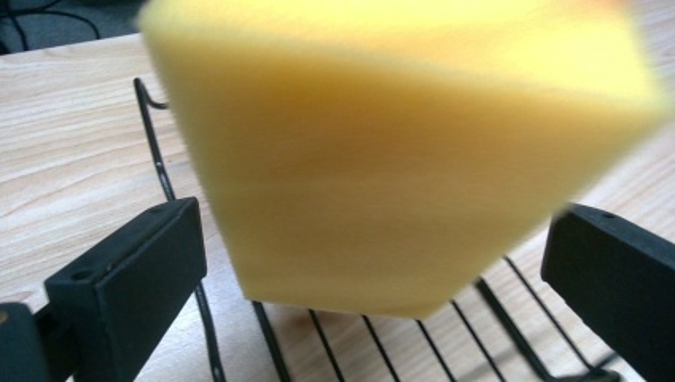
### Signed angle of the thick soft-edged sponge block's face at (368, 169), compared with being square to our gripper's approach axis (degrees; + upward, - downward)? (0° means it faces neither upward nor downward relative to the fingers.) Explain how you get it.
Normal (right, down, forward): [-0.07, 0.81, -0.58]
Fingers: [0.00, -0.30, 0.95]
Result: -37

